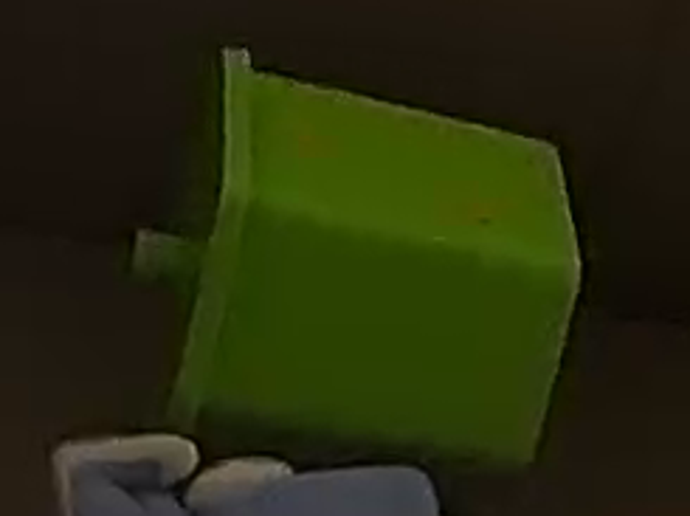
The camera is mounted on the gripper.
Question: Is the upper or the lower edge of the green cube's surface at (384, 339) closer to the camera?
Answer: Upper.

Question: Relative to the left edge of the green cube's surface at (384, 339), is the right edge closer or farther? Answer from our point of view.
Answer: Farther.

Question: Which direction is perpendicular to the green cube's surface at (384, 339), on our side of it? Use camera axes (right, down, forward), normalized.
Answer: [0.20, 0.25, -0.95]

